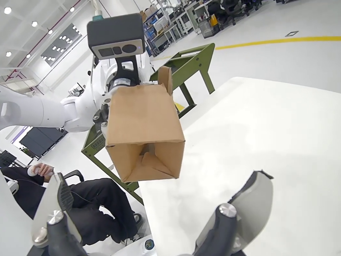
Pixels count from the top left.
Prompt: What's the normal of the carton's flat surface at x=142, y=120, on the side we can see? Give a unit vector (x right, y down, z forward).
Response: [0.11, -0.75, -0.66]

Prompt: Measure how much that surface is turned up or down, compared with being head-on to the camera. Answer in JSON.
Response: {"direction": "up", "degrees": 51}

